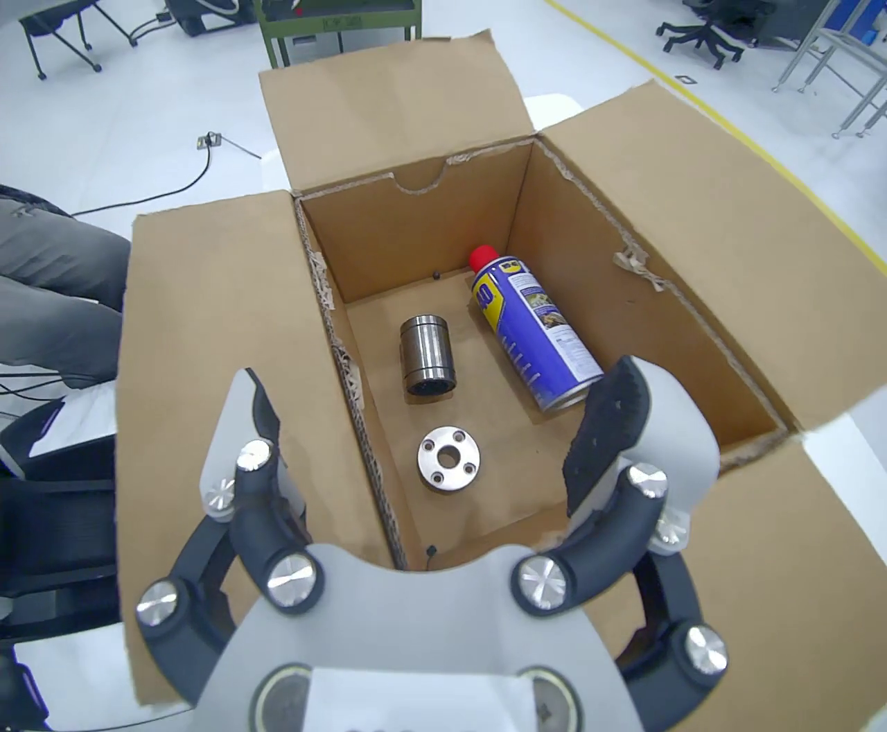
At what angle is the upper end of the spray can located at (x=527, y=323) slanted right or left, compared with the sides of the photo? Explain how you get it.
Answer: Ends: upper (x=478, y=247); lower (x=576, y=402)
Result: Left by 32 degrees.
